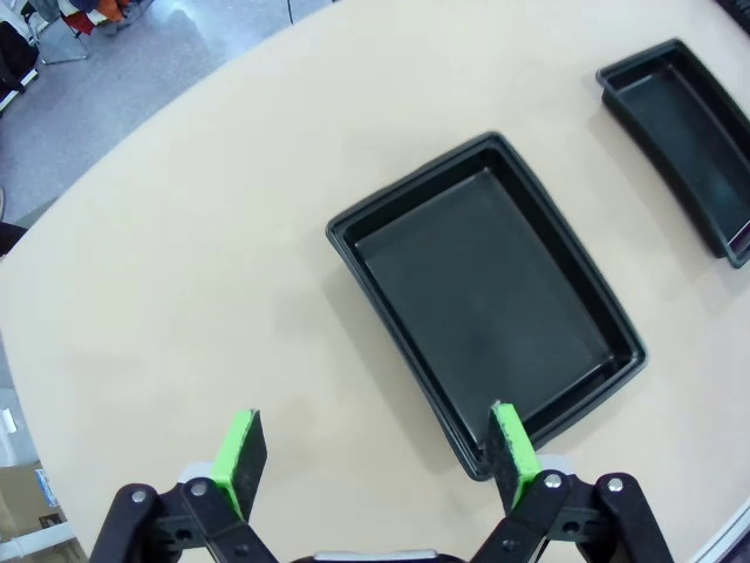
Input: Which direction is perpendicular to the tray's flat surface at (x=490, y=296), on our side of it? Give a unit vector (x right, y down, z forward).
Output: (-0.10, -0.19, -0.98)
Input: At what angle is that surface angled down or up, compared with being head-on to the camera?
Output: Up by 9 degrees.
